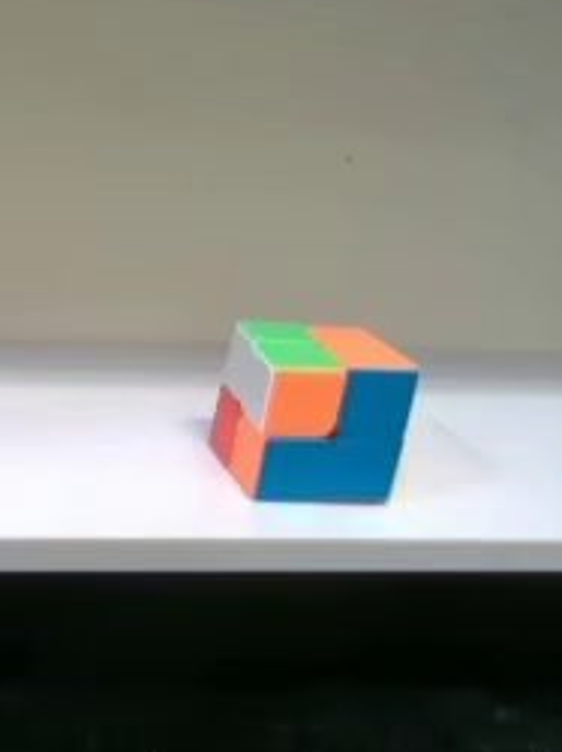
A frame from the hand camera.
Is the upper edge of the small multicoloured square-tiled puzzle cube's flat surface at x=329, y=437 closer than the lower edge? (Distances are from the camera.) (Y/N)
Y
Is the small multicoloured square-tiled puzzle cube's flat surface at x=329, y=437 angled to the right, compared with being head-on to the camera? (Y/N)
Y
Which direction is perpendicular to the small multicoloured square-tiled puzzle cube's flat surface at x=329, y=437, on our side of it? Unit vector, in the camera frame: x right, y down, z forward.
(0.33, 0.36, -0.87)
